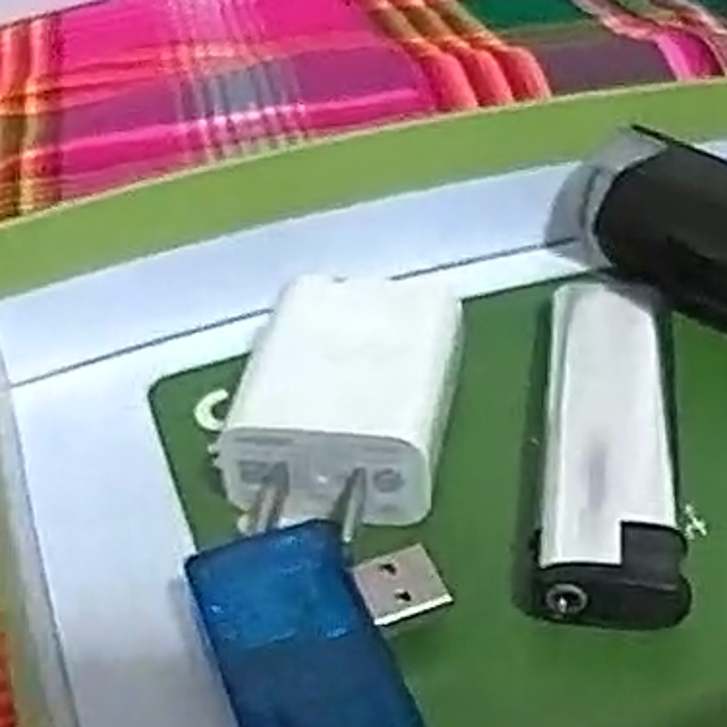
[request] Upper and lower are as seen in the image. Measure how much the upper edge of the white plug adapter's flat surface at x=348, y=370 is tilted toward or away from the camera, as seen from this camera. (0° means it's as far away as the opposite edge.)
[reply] 50 deg away
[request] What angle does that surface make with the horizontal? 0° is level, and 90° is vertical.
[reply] 3 deg
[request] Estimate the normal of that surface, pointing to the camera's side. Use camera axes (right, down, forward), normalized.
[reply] x=-0.02, y=-0.77, z=-0.64
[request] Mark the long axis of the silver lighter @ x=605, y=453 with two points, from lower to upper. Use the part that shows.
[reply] x=609, y=627 and x=602, y=280
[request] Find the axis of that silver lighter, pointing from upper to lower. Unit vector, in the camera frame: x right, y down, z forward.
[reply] x=-0.13, y=0.59, z=-0.79
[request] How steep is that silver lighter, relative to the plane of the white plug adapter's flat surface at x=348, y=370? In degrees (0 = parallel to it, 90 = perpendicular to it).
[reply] 3 deg
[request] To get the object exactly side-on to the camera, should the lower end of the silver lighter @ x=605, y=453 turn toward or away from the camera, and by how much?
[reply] turn it 51 deg away from the camera
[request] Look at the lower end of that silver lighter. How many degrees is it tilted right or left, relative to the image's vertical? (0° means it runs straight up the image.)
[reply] 1 deg right
